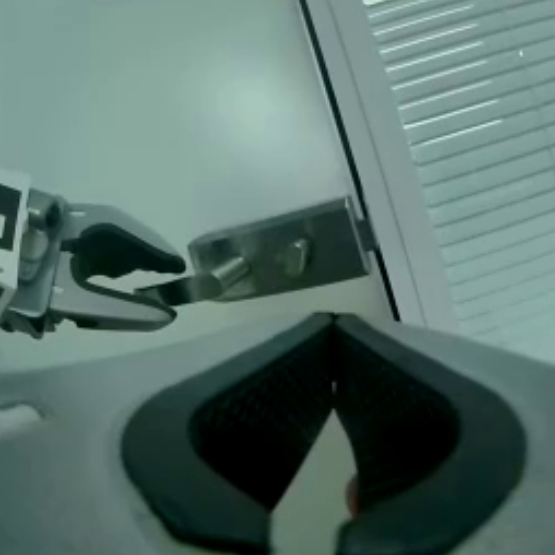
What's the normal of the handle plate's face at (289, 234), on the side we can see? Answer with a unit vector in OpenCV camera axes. [-0.34, 0.34, -0.87]
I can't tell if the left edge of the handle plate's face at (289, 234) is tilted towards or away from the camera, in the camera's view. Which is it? Away.
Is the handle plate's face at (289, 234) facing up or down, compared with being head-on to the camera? Down.
